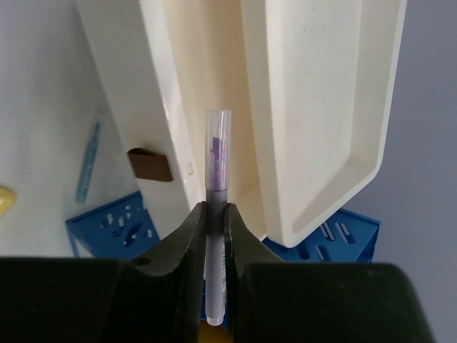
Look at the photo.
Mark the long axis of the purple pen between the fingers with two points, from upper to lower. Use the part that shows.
(218, 110) and (214, 325)
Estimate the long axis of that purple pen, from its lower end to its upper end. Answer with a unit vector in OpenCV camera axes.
(0.03, -0.98, -0.21)
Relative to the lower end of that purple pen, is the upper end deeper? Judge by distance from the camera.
Nope
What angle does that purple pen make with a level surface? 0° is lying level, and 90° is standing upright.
5 degrees
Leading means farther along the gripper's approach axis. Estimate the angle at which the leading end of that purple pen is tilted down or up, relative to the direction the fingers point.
52 degrees up
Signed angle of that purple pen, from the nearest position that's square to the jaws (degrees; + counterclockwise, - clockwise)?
-2
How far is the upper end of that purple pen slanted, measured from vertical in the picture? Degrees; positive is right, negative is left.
1
